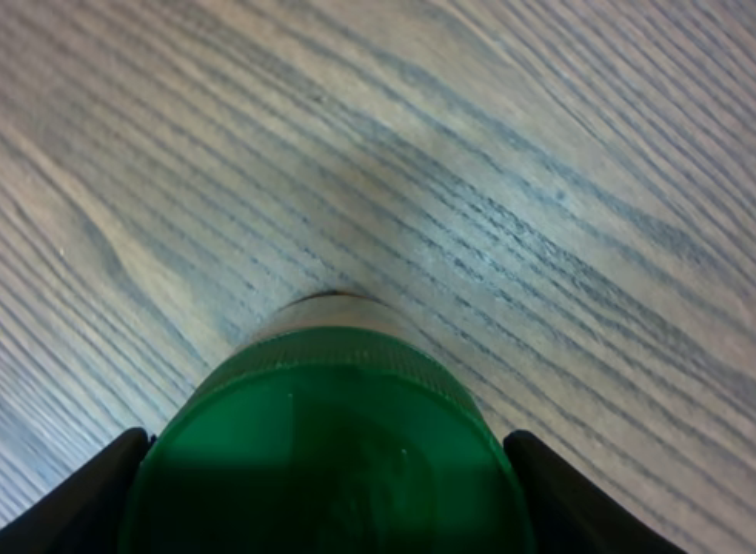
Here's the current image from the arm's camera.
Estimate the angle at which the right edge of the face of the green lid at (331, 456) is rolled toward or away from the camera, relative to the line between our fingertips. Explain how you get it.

Normal (right, down, forward): (0.09, 0.02, -1.00)
Line between the fingertips: (1.00, 0.01, 0.06)
Result: 2° away

